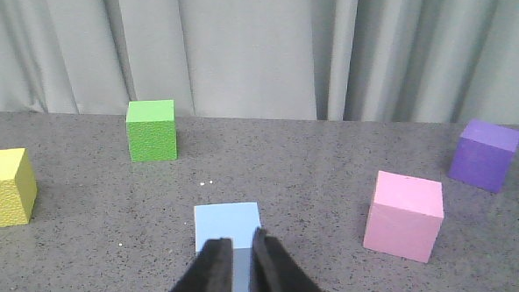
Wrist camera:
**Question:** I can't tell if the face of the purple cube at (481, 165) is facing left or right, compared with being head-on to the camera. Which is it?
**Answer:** left

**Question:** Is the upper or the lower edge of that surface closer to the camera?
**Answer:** upper

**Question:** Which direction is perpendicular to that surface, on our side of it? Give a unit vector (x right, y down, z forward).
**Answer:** [-0.58, 0.41, -0.71]

